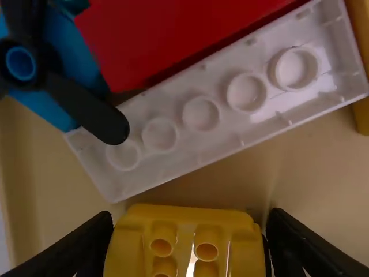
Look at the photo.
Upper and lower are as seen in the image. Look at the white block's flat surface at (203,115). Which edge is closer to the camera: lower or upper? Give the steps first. Normal (right, down, forward): x=-0.12, y=0.33, z=-0.94
Result: The upper edge
